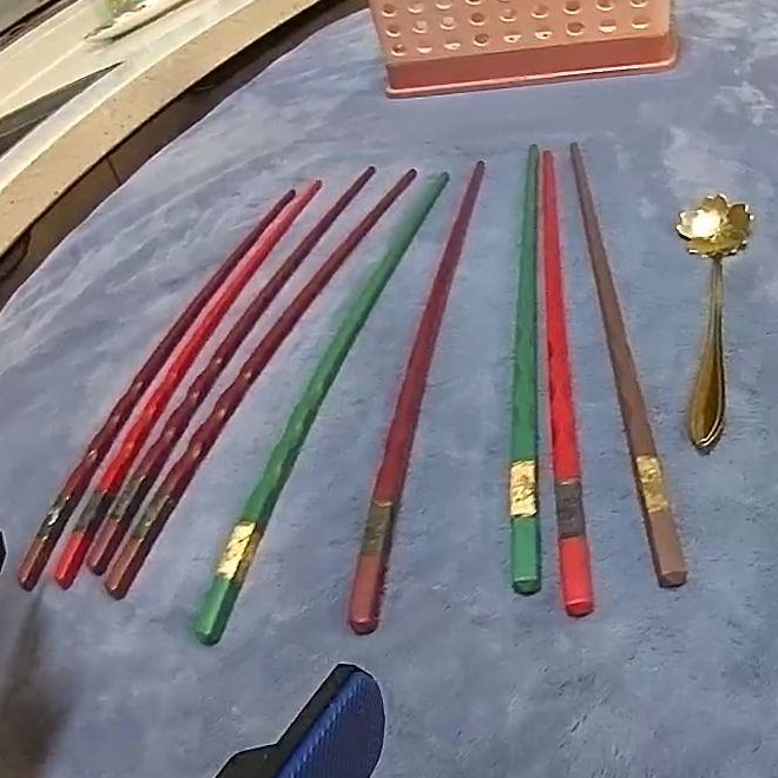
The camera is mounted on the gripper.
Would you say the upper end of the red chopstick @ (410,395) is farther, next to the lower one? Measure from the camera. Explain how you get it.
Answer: Ends: upper (482,161); lower (360,633)
Axis, lower to upper (right, down, forward): [0.21, -0.72, 0.67]
Result: yes
